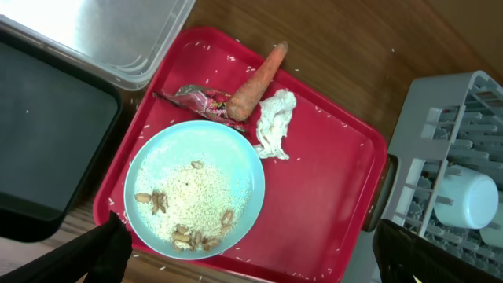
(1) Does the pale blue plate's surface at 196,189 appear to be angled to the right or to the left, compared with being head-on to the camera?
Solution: To the right.
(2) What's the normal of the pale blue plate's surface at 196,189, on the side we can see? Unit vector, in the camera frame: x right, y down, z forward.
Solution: [0.35, 0.02, -0.94]
